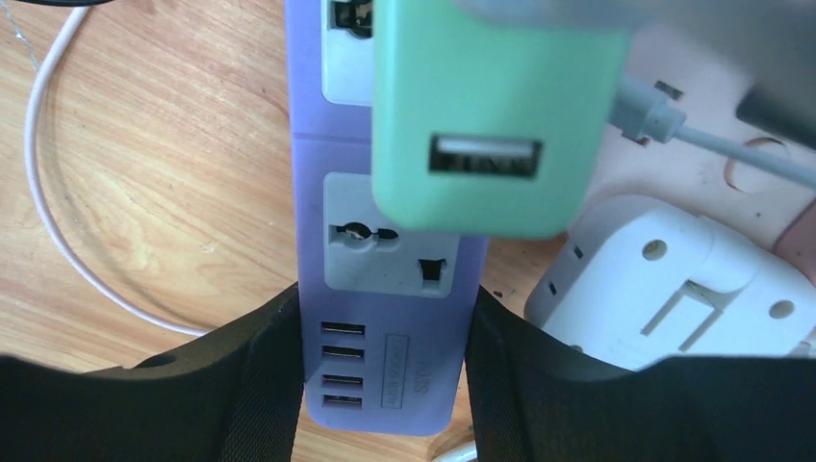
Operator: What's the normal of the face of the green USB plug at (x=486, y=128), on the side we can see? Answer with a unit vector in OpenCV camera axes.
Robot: x=-0.07, y=0.44, z=-0.90
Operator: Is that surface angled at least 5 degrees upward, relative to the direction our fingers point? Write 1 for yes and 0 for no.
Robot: 1
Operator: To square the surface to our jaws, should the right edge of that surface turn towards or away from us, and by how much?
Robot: Turn it away from us by 4 degrees.
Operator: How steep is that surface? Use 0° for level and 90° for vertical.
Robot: 2 degrees.
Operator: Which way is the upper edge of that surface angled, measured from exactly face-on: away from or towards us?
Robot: Towards us.
